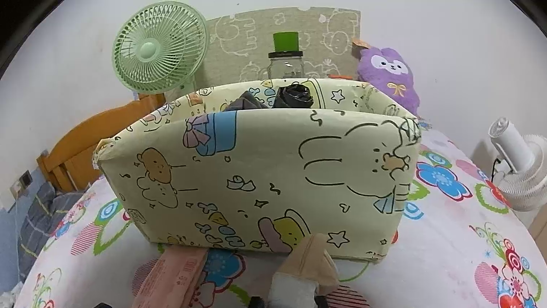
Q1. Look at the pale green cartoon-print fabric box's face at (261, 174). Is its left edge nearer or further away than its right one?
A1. Further away

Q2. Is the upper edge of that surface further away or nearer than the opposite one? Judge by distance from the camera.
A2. Nearer

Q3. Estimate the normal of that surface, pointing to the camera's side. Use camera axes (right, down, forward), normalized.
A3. [-0.18, 0.44, -0.88]

